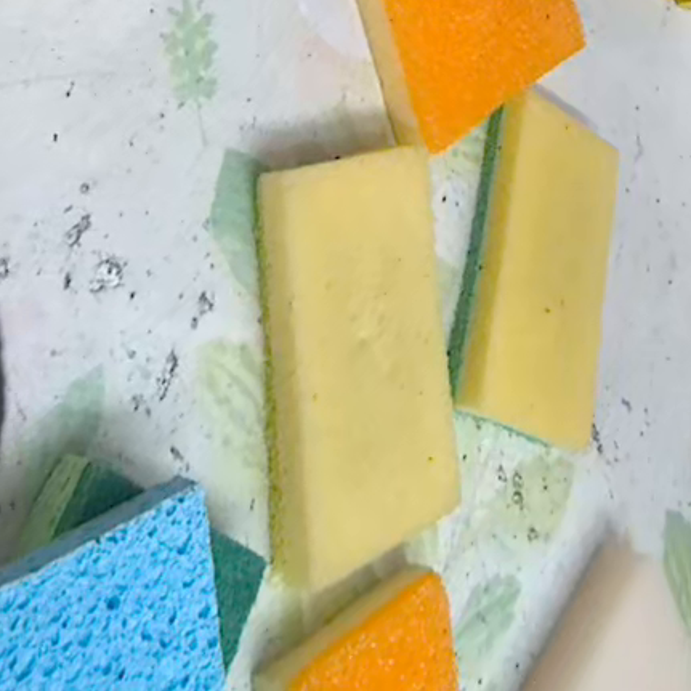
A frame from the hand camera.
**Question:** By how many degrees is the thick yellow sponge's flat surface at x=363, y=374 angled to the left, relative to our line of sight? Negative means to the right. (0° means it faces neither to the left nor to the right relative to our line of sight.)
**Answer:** -42

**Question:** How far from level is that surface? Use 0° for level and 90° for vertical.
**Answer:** 1 degree.

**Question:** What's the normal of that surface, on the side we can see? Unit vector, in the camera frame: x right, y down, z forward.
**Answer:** [0.66, 0.07, -0.75]

